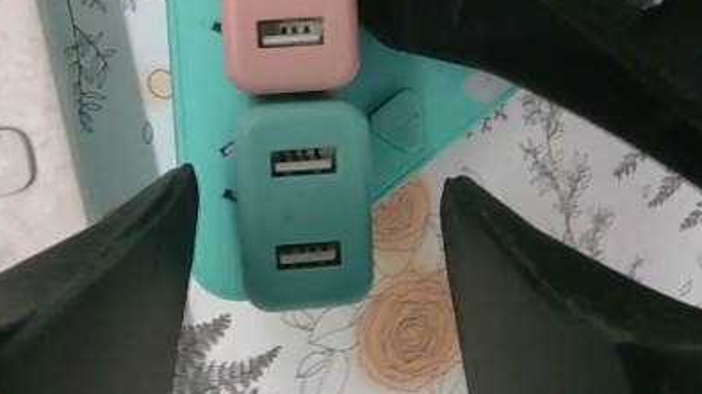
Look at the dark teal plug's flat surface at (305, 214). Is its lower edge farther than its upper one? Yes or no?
yes

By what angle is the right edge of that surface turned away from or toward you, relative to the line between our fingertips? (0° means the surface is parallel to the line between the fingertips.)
6° away from me

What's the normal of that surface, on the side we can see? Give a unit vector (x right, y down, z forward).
[0.14, 0.27, -0.95]

